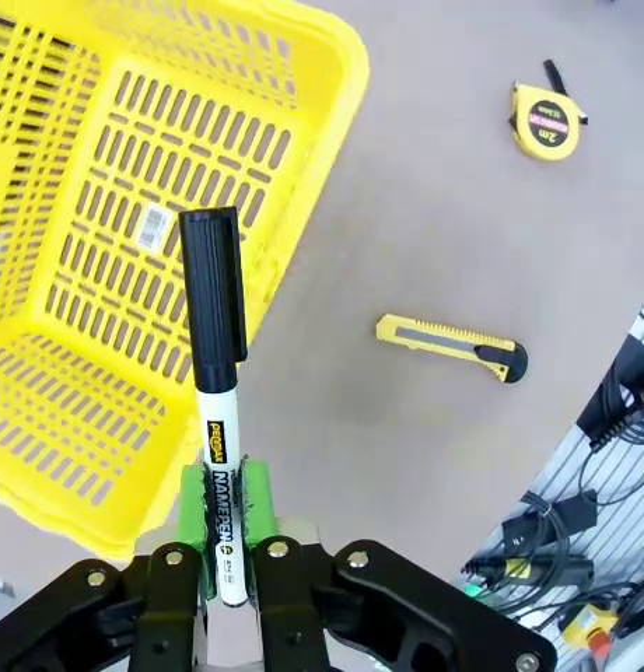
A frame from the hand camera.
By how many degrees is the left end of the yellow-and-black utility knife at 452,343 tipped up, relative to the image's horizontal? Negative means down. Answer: 14
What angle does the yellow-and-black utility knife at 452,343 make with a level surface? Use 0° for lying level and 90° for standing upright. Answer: 3°
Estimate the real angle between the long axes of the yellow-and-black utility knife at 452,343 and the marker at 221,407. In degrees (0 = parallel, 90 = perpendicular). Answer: 77°
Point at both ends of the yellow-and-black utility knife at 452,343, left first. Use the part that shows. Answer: 377,324 and 528,363
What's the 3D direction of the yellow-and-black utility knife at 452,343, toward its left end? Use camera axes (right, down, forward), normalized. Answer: x=-0.97, y=-0.23, z=0.02
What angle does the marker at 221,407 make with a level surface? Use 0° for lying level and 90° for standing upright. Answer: 5°
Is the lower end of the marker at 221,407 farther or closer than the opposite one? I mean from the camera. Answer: Farther
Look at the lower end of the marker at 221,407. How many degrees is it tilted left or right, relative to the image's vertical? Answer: Right by 2°
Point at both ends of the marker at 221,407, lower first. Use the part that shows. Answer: 228,605 and 211,208
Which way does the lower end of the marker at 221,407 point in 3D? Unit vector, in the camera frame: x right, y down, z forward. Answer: x=0.01, y=0.98, z=0.20
